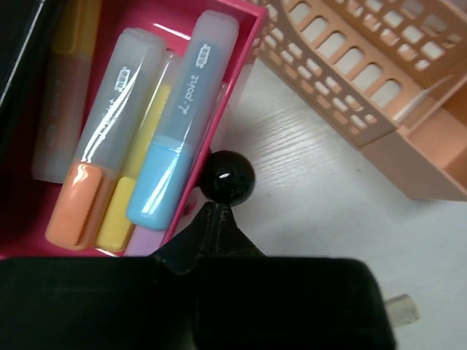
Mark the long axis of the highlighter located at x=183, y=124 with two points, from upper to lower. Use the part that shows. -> x=225, y=13 and x=146, y=227
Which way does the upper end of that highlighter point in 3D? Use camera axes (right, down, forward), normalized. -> (0.34, -0.94, 0.02)
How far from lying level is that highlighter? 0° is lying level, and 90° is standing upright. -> 1 deg.
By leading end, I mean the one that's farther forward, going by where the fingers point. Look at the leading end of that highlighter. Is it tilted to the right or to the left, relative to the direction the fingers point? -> Right.
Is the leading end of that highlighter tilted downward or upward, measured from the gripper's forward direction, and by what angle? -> Up by 39 deg.
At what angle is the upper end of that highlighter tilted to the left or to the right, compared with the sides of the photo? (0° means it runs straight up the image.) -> Right by 20 deg.
